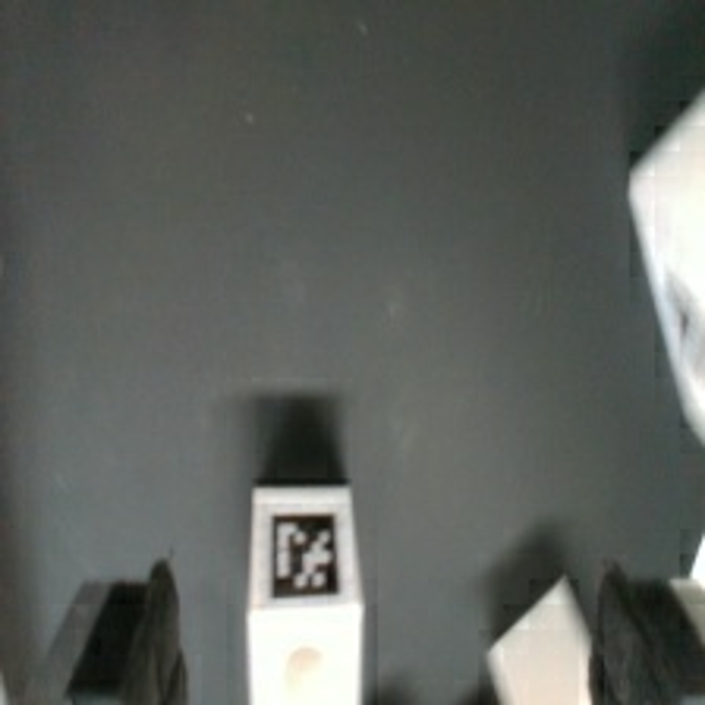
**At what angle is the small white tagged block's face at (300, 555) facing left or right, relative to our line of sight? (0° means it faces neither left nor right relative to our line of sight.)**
right by 2 degrees

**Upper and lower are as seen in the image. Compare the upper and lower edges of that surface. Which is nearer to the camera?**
lower

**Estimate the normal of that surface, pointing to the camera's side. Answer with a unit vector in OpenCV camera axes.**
(0.08, -0.86, -0.51)

